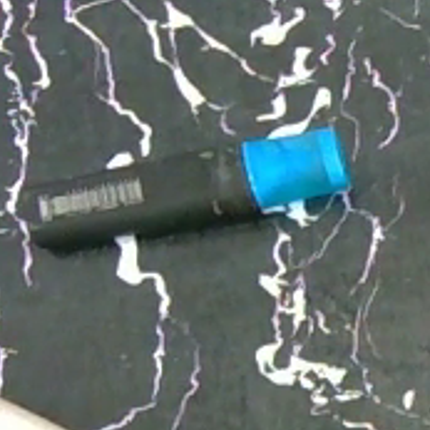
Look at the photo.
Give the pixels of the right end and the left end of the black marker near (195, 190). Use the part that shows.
(344, 161) and (25, 223)

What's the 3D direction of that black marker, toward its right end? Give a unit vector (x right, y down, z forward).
x=0.94, y=-0.25, z=-0.24

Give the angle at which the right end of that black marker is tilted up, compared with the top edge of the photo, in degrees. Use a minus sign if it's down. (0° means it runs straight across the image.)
11

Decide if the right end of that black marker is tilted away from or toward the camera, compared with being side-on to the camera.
Toward

